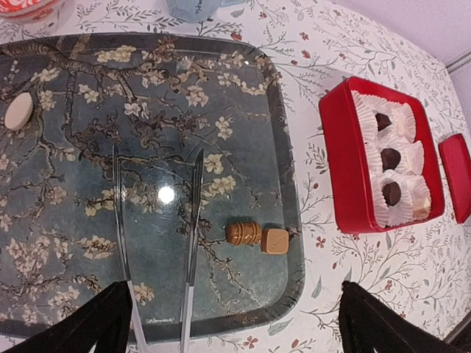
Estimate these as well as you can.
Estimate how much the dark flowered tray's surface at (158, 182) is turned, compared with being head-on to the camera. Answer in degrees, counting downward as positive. -11
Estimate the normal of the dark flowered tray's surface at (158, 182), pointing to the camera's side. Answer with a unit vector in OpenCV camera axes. [0.32, -0.21, -0.93]
